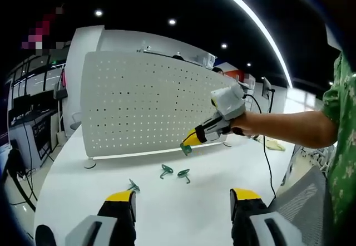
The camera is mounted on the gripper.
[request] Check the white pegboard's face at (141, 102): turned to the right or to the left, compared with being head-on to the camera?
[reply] Right.
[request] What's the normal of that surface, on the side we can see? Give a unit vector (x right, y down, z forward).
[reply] [0.47, 0.27, -0.84]
